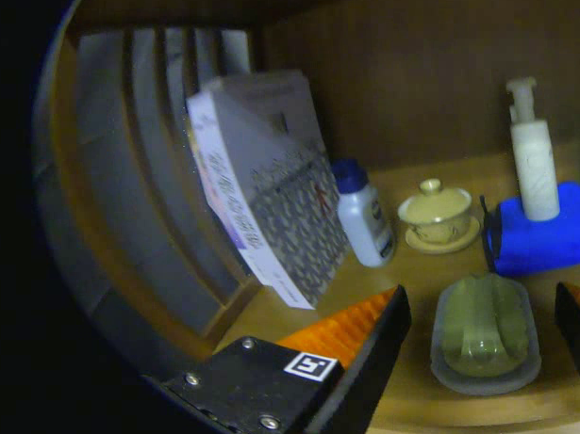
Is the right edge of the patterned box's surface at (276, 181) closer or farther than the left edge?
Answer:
farther
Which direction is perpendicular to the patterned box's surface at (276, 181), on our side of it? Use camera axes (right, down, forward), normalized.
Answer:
(0.79, -0.09, -0.61)
